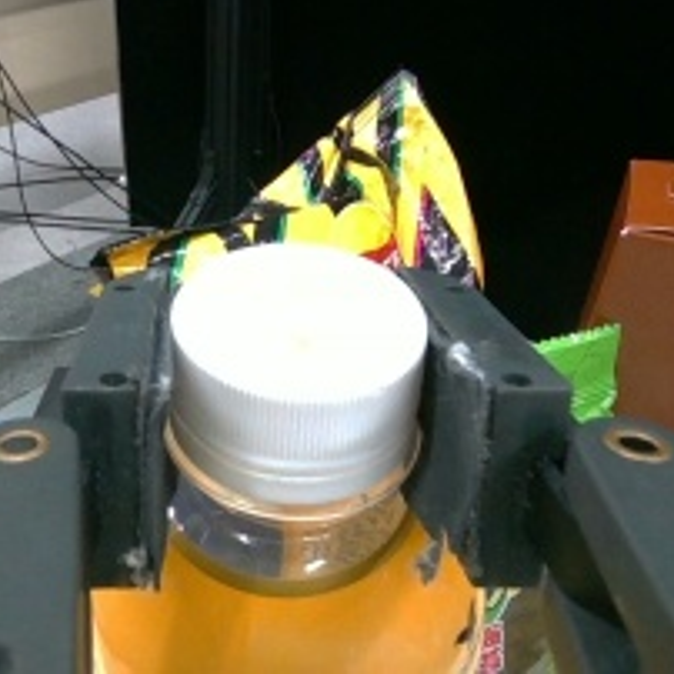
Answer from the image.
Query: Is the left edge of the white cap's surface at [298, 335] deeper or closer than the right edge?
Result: Closer.
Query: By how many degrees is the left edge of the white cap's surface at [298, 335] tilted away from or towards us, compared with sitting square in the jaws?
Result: 2 degrees towards us.
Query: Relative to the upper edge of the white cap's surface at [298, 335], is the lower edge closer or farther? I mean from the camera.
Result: Closer.
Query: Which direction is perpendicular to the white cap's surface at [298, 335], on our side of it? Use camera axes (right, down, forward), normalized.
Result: (0.12, -0.77, -0.62)
